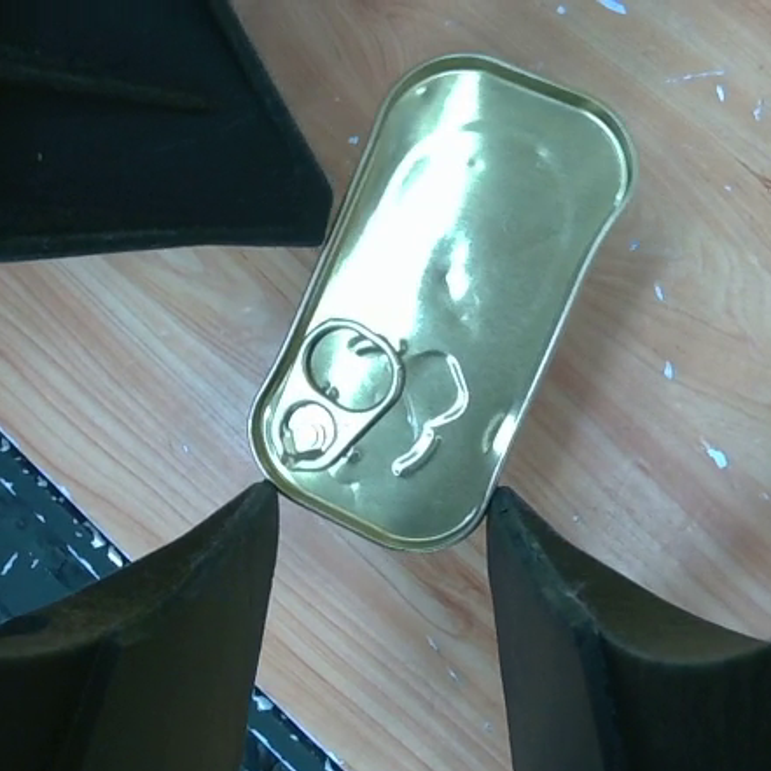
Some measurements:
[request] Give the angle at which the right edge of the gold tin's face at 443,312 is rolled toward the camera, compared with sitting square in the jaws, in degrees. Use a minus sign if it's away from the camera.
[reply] 7
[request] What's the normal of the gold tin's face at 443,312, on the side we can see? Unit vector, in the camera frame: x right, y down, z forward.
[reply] [-0.15, -0.06, -0.99]
